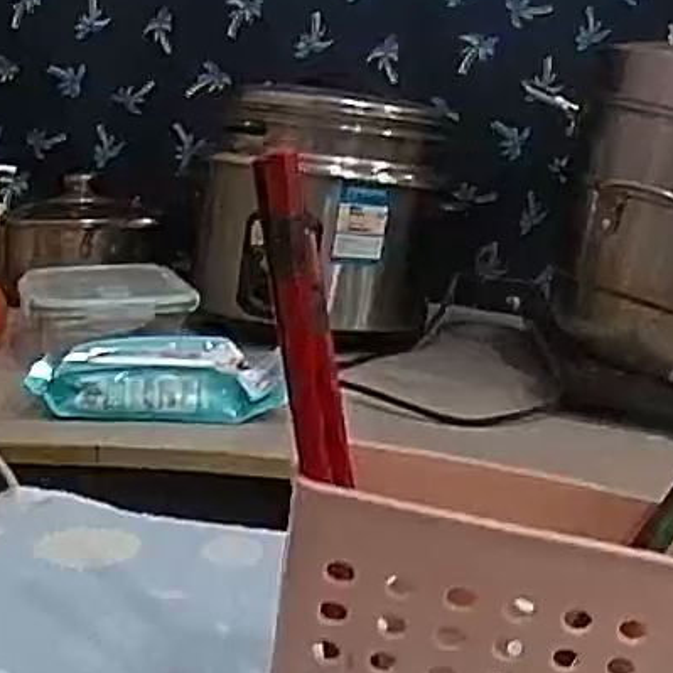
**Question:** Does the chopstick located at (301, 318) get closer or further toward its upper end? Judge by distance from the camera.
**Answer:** Closer.

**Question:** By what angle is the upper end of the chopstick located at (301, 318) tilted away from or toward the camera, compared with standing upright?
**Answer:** Toward the camera by 1°.

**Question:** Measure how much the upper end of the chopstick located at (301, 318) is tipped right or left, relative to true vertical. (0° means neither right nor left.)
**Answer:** Left by 16°.

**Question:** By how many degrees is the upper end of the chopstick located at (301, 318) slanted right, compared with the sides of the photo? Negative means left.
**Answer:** -9

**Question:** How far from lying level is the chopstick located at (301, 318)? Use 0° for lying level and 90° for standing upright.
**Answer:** 74°.

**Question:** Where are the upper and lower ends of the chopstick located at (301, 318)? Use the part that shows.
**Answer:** (275, 148) and (328, 490)

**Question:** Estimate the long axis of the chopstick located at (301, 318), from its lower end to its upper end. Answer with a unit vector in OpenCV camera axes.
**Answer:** x=-0.14, y=-0.96, z=-0.26

